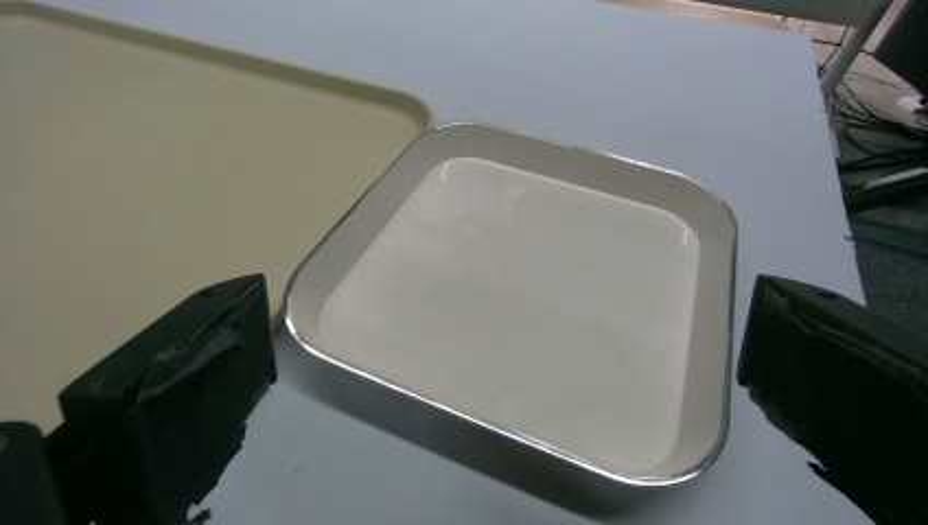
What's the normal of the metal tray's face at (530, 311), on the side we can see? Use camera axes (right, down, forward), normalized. (0.03, -0.65, -0.76)
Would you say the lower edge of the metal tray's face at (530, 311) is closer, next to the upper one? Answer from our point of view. Yes.
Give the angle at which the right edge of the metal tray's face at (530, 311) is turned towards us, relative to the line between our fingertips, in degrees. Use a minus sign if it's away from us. -1
